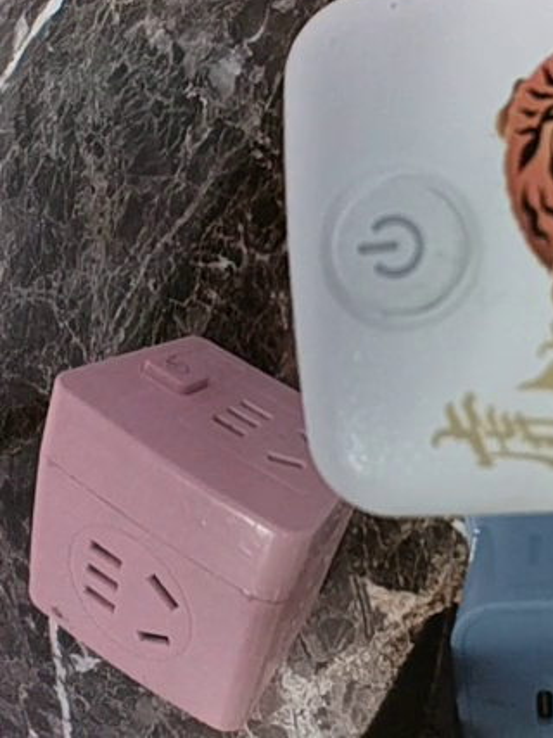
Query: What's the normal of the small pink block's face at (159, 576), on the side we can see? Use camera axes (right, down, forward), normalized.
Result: (-0.41, 0.20, -0.89)
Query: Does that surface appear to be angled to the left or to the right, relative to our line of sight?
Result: left
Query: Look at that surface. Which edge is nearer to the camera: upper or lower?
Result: upper
